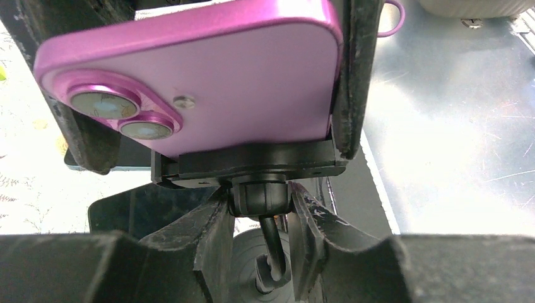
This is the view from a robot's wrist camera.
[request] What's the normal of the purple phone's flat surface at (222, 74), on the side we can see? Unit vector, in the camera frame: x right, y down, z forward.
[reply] [0.09, 0.93, -0.36]
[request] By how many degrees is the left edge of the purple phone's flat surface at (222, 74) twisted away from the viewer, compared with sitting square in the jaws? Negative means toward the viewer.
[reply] -5
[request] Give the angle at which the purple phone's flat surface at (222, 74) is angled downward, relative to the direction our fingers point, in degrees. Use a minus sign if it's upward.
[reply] 19
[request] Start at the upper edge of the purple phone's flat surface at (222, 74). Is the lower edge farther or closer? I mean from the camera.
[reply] Farther
